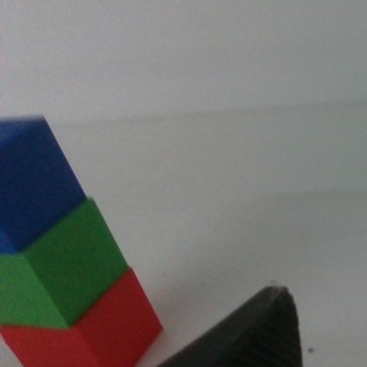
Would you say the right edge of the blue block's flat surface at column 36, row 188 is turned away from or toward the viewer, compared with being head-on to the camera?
Away from the viewer.
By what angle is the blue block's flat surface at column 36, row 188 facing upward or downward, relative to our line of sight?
2 deg downward.
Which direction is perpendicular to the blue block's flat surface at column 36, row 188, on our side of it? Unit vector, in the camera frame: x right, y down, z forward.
(0.76, 0.02, -0.65)
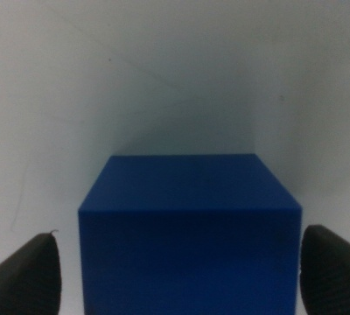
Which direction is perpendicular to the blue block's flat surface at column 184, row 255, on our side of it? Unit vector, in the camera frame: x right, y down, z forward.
(0.05, 0.22, -0.97)
